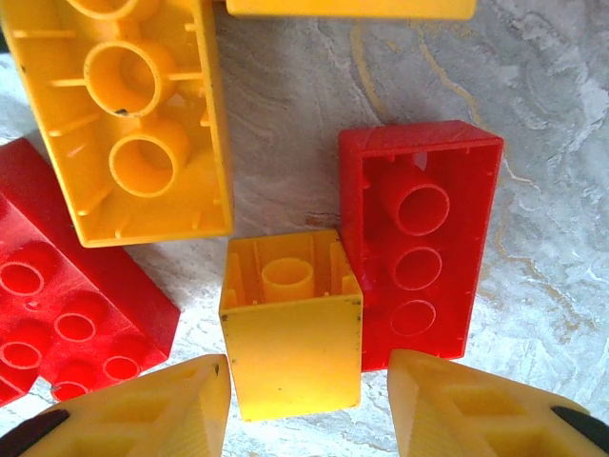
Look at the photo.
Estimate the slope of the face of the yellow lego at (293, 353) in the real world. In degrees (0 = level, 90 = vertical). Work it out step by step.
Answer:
Normal (right, down, forward): (0.11, 0.45, -0.89)
Up: (0.11, 0.46, -0.88)
Result: 1 deg.
